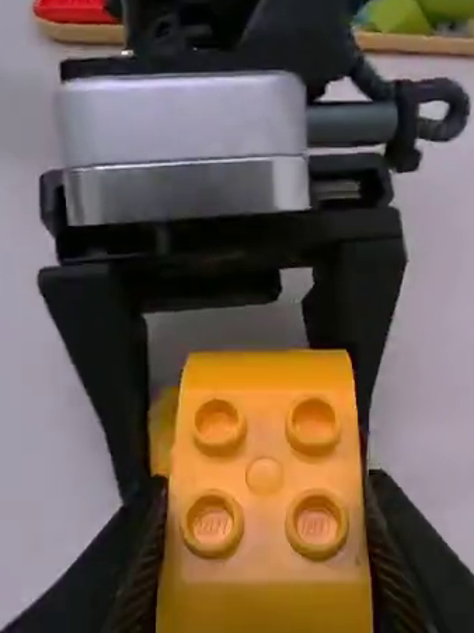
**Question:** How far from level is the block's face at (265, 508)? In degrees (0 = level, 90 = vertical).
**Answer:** 8°

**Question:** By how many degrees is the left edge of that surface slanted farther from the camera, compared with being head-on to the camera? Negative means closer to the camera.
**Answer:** 2

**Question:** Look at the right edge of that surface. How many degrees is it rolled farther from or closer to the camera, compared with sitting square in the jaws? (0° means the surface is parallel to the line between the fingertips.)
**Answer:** 1° closer

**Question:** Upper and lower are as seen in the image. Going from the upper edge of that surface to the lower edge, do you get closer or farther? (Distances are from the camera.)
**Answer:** closer

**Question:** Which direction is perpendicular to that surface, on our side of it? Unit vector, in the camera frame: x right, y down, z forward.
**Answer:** [-0.08, -0.55, -0.83]

